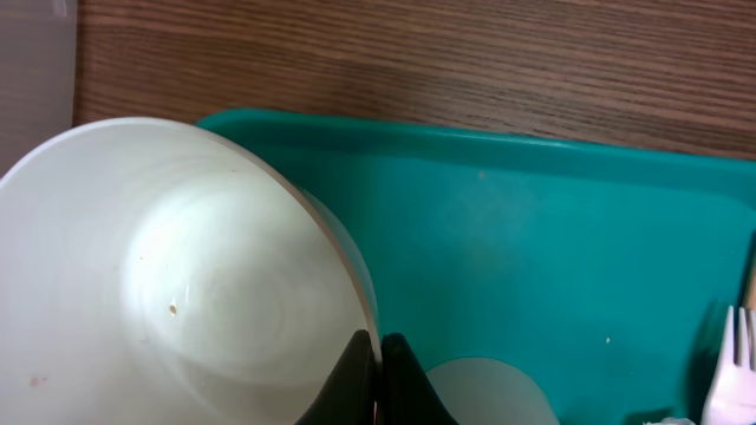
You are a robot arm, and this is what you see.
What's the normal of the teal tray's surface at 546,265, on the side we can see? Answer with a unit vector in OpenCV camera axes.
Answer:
[-0.07, 0.06, -1.00]
